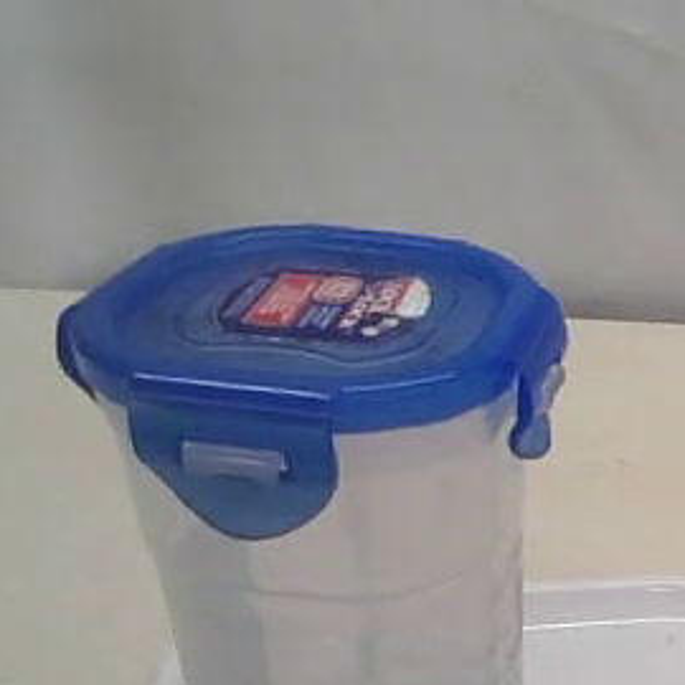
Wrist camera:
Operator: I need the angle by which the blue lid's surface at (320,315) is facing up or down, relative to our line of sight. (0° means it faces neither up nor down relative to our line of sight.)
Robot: 67° up
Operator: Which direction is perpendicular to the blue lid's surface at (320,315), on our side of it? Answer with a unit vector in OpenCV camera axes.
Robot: [-0.07, -0.91, -0.40]
